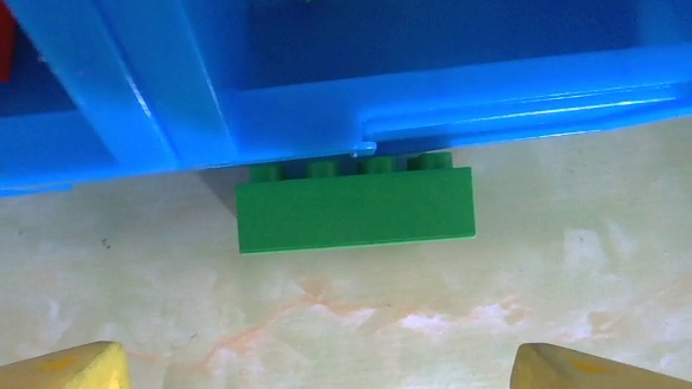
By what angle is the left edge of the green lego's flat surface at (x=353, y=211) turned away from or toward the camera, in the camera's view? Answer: Toward the camera by 5°.
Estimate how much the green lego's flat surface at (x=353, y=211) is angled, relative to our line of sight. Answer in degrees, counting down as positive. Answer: 3
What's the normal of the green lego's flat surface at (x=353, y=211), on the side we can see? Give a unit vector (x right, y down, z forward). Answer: [0.06, 0.02, -1.00]
